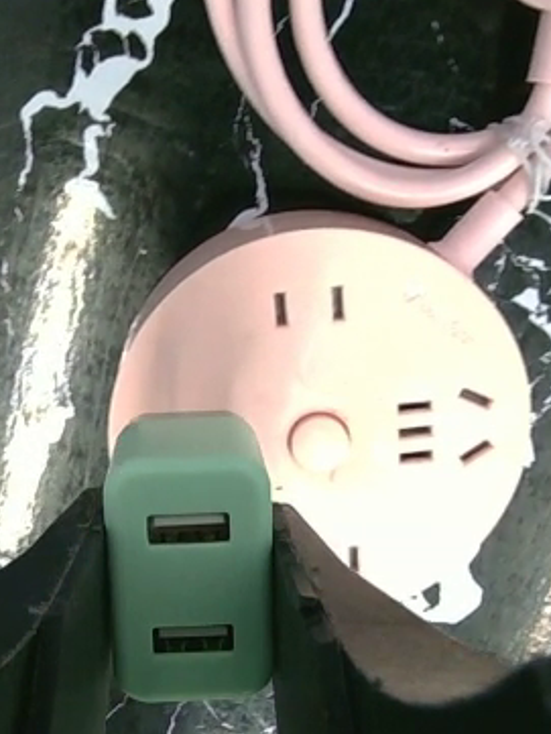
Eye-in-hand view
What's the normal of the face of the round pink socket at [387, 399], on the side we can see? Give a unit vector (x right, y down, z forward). [0.12, 0.28, -0.95]
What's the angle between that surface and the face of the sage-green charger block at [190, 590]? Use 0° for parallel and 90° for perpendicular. 15°
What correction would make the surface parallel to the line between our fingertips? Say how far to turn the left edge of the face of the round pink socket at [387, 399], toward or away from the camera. turn it 2° away from the camera
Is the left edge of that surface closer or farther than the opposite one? closer
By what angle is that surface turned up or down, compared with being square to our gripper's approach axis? 30° up
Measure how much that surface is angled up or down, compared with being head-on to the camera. 19° down
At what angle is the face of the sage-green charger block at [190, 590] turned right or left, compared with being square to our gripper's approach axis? 0°
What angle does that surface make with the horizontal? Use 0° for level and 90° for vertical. 16°
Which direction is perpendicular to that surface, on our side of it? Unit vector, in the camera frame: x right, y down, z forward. [0.09, 0.03, -1.00]
